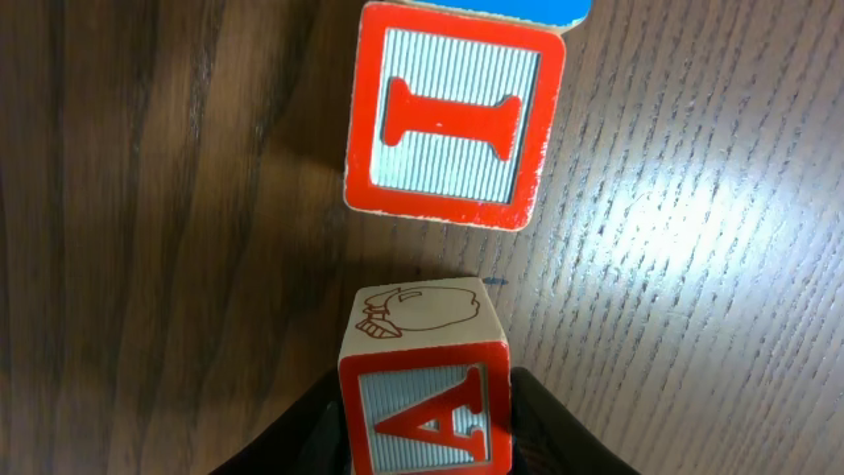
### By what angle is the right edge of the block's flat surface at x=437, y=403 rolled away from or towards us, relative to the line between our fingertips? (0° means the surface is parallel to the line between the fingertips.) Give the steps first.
Normal (right, down, forward): [0.06, 0.19, -0.98]
Line between the fingertips: [1.00, 0.01, -0.01]
Result: away by 4°

